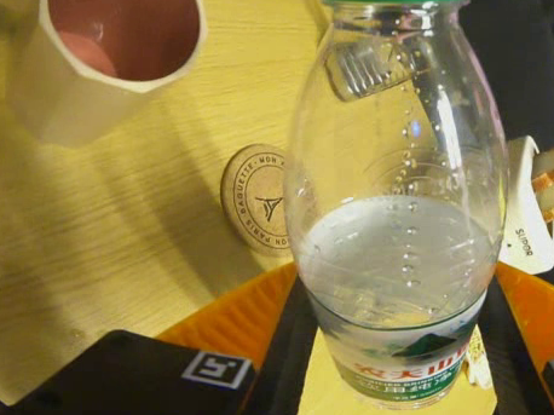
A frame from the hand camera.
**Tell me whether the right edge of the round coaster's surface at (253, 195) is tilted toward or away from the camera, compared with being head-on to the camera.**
away

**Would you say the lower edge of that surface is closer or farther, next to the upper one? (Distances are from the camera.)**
closer

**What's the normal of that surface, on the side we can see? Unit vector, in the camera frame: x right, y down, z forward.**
[0.59, -0.27, -0.76]

